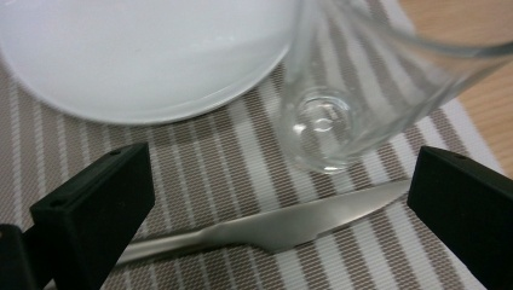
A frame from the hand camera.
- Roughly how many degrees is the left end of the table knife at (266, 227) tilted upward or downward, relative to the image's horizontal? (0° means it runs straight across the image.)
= down by 12 degrees
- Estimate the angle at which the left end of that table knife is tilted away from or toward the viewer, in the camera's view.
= toward by 6 degrees
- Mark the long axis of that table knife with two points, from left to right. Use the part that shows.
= (113, 259) and (414, 195)
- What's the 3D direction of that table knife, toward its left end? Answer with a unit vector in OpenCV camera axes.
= (-0.98, 0.18, -0.10)
